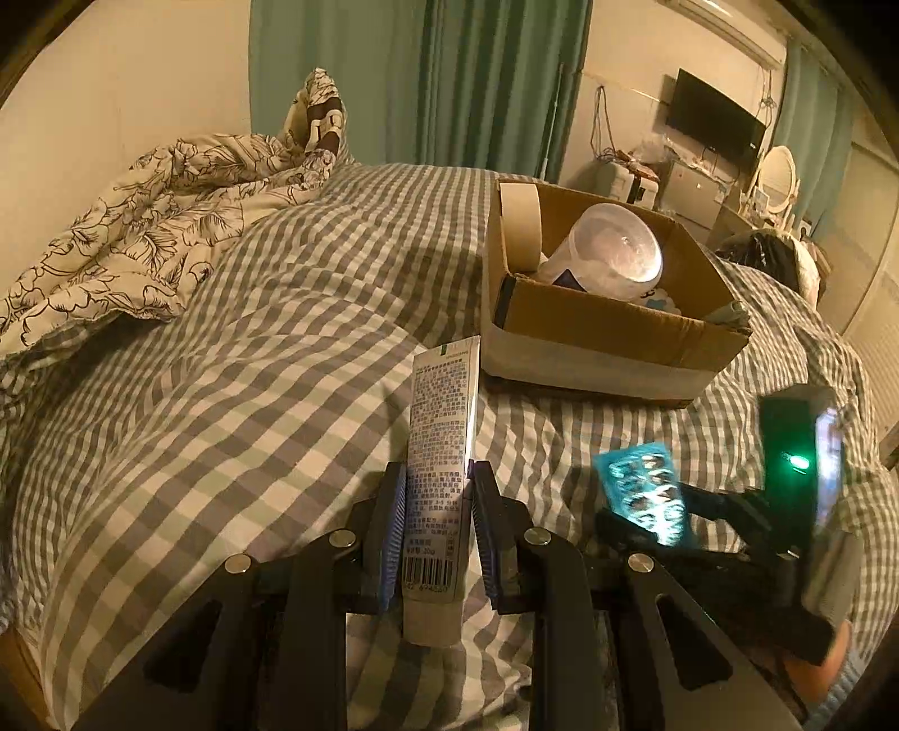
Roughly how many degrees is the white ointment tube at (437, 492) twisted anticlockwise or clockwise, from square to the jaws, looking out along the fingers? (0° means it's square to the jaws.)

Clockwise by 5°.

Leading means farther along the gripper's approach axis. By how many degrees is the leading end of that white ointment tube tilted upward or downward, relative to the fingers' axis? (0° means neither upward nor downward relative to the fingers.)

Up by 52°.

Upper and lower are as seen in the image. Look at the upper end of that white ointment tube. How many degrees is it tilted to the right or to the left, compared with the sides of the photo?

Right by 4°.

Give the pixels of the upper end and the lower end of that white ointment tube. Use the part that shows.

(447, 334) and (426, 647)

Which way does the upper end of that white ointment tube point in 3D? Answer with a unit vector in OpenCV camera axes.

x=0.05, y=-0.90, z=0.44

